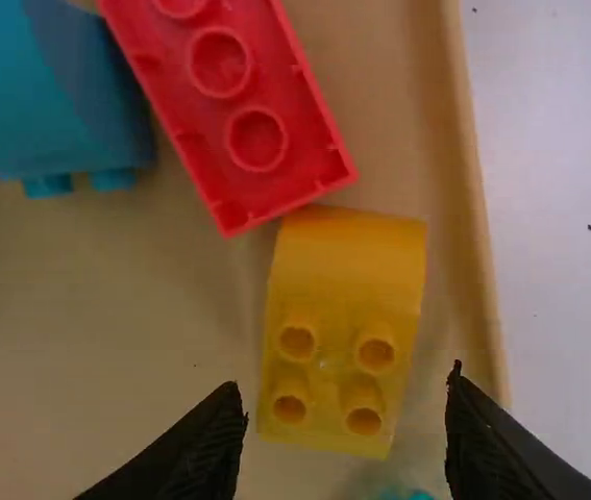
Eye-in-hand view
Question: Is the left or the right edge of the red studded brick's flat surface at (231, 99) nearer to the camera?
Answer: Right

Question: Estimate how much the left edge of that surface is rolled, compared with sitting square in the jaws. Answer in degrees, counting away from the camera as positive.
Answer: 3

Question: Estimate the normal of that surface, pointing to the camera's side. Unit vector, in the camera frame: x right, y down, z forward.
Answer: x=-0.16, y=0.26, z=-0.95

